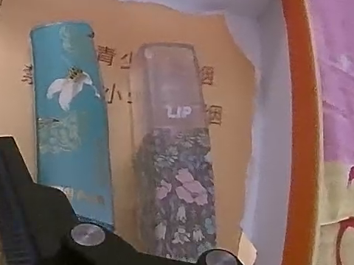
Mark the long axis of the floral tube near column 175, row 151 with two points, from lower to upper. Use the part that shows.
column 176, row 263 and column 162, row 40
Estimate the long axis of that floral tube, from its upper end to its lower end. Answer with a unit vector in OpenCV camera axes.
[0.11, 0.92, -0.37]
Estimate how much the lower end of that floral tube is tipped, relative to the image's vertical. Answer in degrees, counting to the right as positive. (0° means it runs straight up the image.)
4
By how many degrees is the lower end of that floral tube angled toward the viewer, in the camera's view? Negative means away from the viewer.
21
